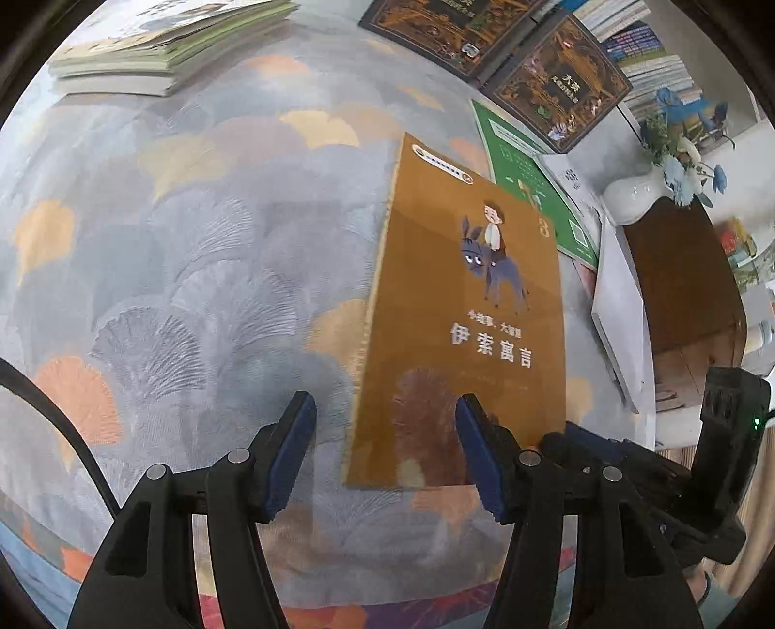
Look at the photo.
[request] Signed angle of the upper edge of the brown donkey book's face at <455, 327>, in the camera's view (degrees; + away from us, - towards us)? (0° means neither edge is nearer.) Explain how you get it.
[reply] Normal (right, down, forward): [0.43, -0.29, -0.86]
Result: 19
